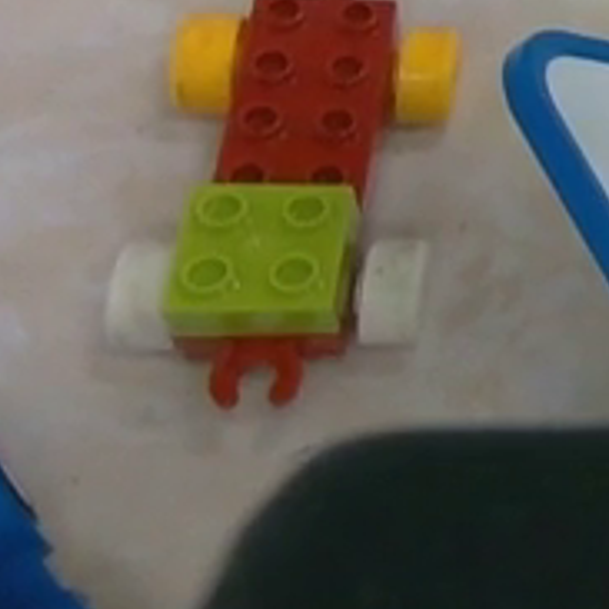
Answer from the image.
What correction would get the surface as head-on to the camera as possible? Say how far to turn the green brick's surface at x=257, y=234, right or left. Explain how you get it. Normal (right, down, forward): [-0.09, -0.32, -0.95]
Result: Turn it right by 6 degrees
